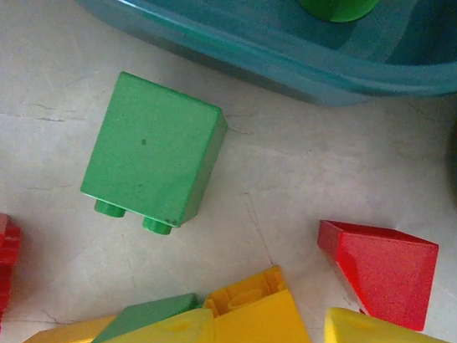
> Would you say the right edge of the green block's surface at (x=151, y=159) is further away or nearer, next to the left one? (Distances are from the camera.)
Nearer.
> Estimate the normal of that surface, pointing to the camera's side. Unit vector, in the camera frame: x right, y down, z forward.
(-0.08, -0.03, -1.00)
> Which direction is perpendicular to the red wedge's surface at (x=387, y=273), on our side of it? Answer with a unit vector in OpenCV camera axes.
(-0.08, -0.02, -1.00)
